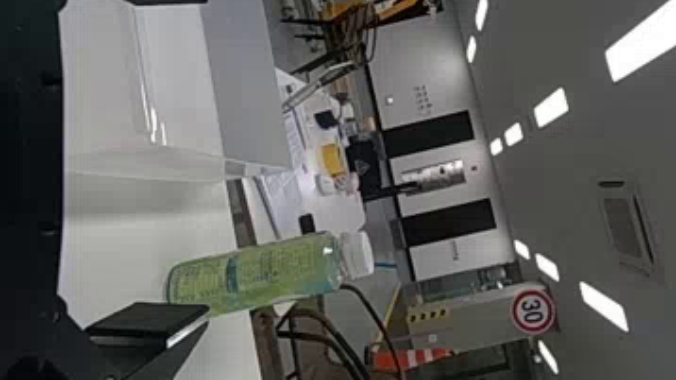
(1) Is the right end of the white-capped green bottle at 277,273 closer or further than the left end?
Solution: closer
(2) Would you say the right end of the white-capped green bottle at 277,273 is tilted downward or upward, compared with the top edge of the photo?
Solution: up
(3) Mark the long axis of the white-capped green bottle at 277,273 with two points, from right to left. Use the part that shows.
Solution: 372,254 and 167,294
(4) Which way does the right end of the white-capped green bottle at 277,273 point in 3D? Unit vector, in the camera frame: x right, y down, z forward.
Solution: [0.98, -0.18, -0.13]
